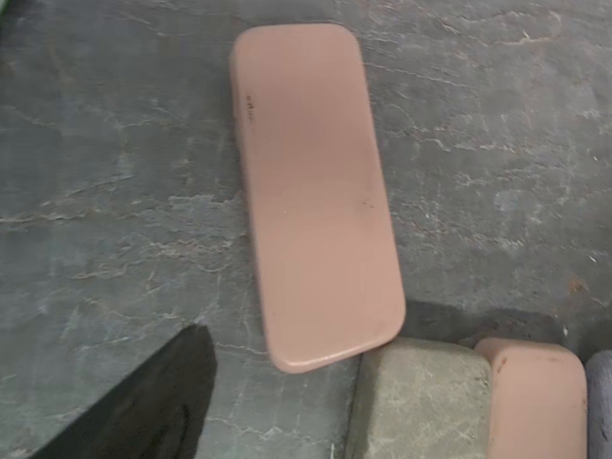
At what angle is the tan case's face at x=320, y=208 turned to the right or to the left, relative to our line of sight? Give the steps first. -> Normal (right, down, forward): [0.12, 0.00, -0.99]
Result: 8° to the right
